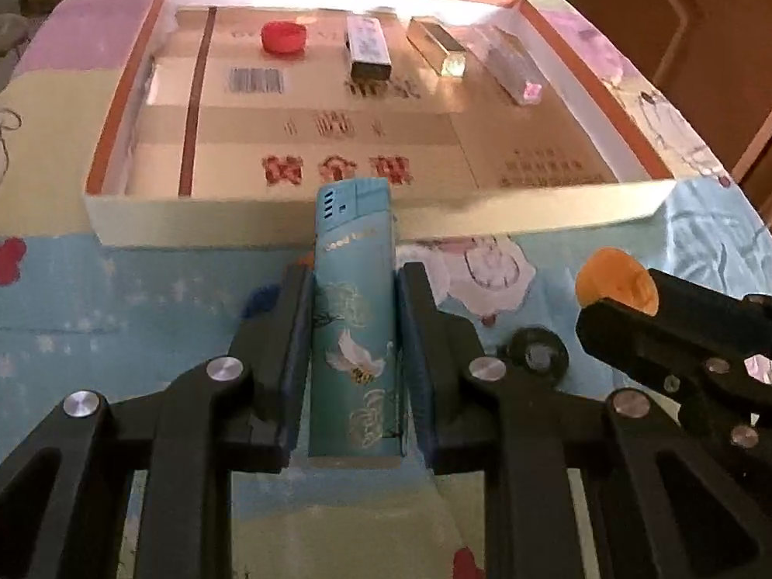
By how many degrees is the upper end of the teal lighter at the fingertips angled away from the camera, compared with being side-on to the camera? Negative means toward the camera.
18

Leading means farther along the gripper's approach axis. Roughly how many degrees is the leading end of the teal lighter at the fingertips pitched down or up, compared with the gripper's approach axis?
39 deg up

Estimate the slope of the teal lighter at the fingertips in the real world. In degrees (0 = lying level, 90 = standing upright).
10 deg

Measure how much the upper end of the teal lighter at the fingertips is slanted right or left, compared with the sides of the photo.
0 deg

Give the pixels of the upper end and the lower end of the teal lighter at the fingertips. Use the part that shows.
(353, 179) and (355, 458)

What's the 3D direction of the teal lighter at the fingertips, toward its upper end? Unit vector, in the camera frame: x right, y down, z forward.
[-0.04, -0.94, 0.34]

